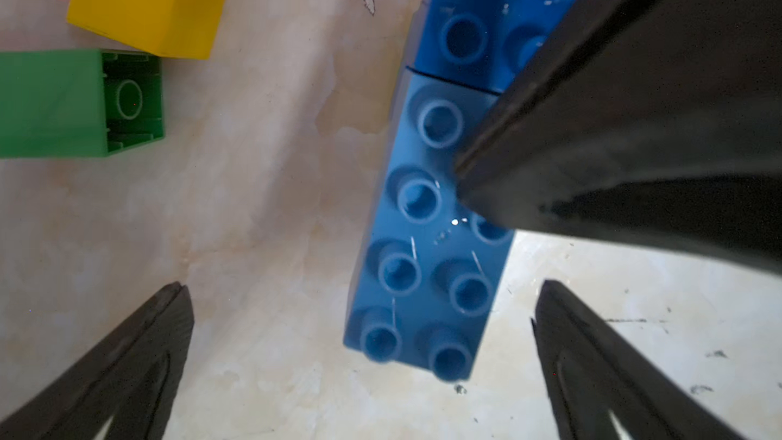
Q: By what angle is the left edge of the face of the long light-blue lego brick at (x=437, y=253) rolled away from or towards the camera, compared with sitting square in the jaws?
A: away by 5°
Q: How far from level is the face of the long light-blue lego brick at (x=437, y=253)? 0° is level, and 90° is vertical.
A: 2°
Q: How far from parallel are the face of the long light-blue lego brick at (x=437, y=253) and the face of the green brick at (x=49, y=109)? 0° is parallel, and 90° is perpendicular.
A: 2°
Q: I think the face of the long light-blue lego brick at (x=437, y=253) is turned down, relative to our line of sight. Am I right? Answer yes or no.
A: yes
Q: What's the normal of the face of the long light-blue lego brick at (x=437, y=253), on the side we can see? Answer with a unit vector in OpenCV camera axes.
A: [0.01, 0.38, -0.92]
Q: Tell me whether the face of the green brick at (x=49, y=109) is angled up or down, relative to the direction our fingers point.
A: up
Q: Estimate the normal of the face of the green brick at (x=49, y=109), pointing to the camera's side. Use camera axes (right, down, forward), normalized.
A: [0.03, 0.36, -0.93]
